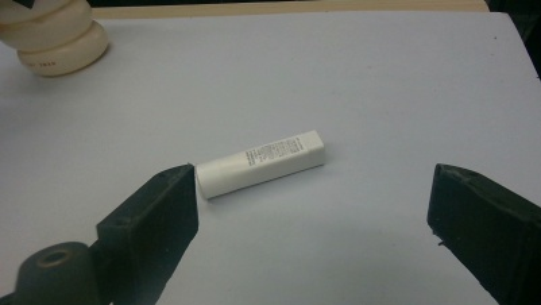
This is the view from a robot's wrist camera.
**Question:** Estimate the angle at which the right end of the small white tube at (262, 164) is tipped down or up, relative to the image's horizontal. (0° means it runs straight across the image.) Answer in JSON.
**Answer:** {"direction": "up", "degrees": 16}

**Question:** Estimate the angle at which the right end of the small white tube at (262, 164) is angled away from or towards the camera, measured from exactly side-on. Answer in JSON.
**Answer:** {"direction": "away", "degrees": 3}

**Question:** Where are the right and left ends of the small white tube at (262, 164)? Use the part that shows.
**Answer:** (324, 146) and (198, 183)

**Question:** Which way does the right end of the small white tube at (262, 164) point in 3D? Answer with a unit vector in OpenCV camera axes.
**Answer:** (0.96, -0.28, 0.09)

